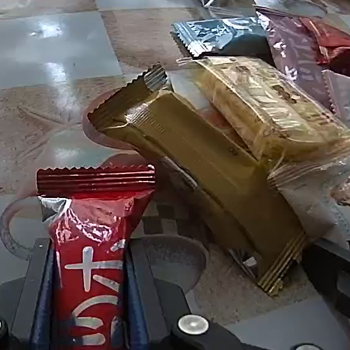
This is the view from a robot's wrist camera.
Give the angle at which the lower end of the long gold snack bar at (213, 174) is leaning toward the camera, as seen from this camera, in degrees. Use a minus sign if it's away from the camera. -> 2
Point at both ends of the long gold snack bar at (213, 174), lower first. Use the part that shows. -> (300, 270) and (121, 80)
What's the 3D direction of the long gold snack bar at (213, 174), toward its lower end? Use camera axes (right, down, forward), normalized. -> [0.68, 0.72, -0.10]
